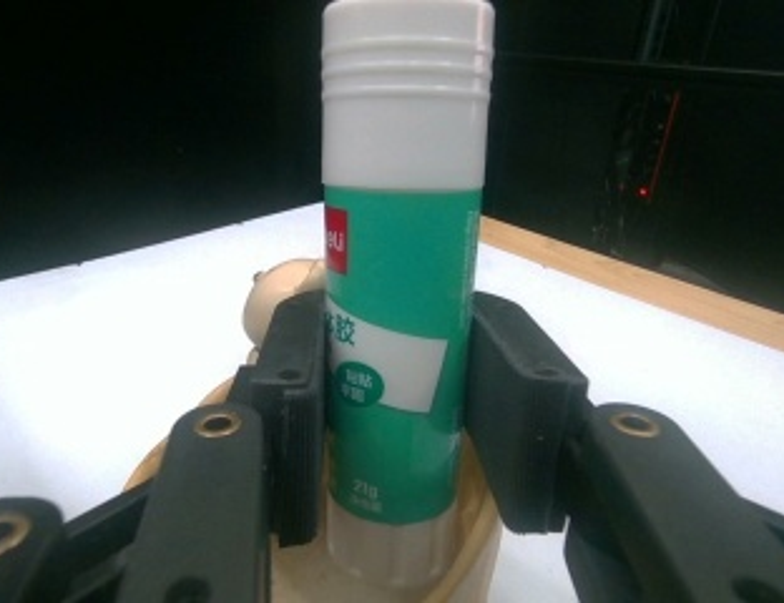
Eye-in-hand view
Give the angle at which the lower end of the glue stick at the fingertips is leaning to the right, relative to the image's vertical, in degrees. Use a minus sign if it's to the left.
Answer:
-4
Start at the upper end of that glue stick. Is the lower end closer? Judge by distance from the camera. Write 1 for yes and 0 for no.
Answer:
0
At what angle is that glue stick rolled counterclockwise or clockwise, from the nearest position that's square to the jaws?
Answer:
2 deg CW
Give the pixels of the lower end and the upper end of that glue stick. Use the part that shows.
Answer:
[377, 584] and [418, 1]
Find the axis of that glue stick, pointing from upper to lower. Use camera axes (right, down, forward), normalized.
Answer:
[-0.06, 0.97, 0.24]
